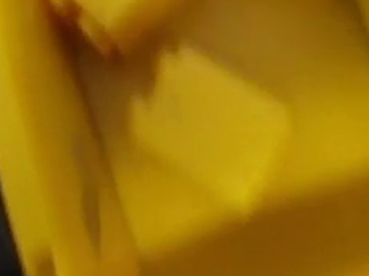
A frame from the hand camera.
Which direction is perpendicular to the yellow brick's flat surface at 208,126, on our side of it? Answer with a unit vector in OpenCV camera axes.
(-0.14, -0.12, -0.98)
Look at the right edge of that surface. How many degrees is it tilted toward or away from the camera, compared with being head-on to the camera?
toward the camera by 6°
